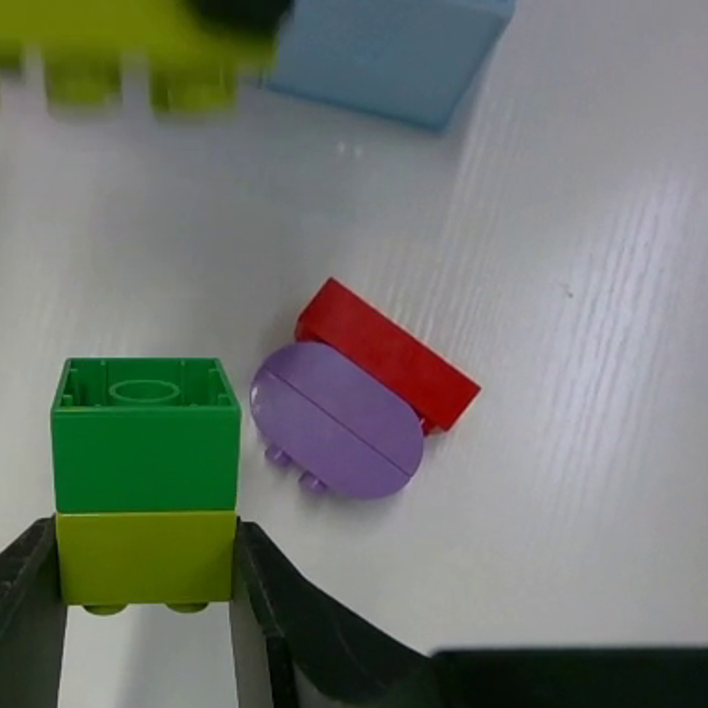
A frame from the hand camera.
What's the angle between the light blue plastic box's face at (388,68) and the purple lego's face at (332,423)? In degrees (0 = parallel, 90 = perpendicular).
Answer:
89 degrees
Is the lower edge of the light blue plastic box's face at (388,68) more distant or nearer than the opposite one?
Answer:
more distant
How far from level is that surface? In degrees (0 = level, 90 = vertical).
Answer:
89 degrees
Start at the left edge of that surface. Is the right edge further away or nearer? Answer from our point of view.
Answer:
nearer
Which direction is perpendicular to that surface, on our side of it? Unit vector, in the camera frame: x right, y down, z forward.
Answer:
x=-0.29, y=0.94, z=-0.18
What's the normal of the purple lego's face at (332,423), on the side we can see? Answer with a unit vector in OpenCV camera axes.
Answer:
x=0.12, y=-0.16, z=-0.98
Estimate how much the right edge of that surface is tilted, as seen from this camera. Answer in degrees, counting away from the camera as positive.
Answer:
6
